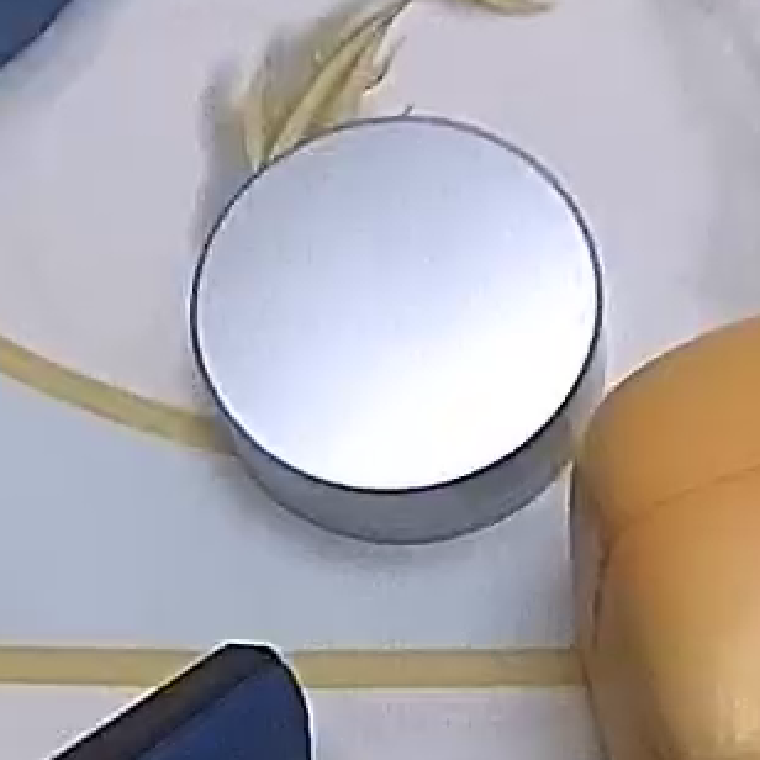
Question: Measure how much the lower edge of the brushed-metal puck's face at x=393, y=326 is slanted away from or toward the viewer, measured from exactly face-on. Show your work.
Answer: Normal (right, down, forward): (-0.12, -0.39, -0.91)
Result: 25 deg toward.

